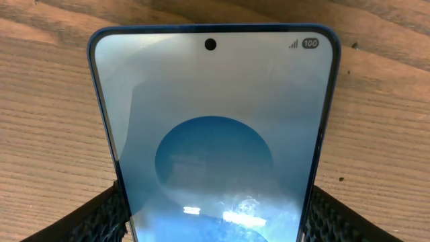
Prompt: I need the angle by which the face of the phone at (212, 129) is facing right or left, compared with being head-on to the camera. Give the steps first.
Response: Normal (right, down, forward): [-0.04, 0.33, -0.94]
Result: 3 degrees left.

